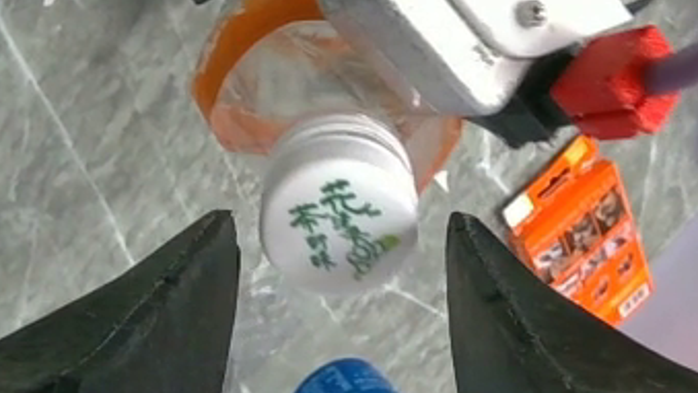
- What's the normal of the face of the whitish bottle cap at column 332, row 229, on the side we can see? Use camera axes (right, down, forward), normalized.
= (0.04, 0.45, -0.89)
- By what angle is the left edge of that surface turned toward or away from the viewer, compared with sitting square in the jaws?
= toward the viewer by 4 degrees
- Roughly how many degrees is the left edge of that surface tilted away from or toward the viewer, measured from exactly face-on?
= toward the viewer by 1 degree
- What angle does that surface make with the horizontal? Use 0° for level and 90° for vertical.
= 28 degrees
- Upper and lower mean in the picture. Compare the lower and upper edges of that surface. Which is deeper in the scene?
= the lower edge
